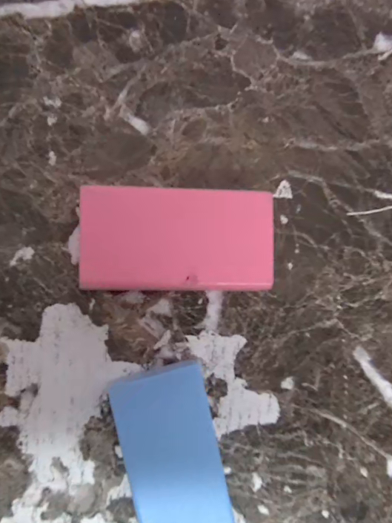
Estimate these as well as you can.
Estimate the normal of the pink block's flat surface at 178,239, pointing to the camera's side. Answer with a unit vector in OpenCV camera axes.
[0.19, -0.15, -0.97]
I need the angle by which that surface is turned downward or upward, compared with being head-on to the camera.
11° up
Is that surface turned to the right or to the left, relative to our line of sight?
right
